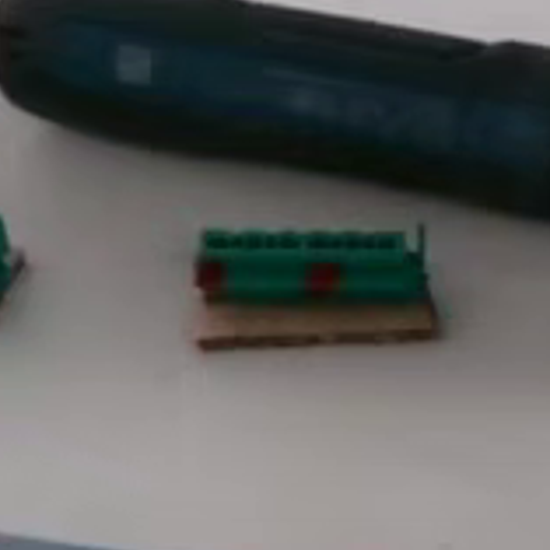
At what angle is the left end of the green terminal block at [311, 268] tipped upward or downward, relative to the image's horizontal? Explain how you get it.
Ends: left [194, 270]; right [425, 265]
Result: 1 deg downward

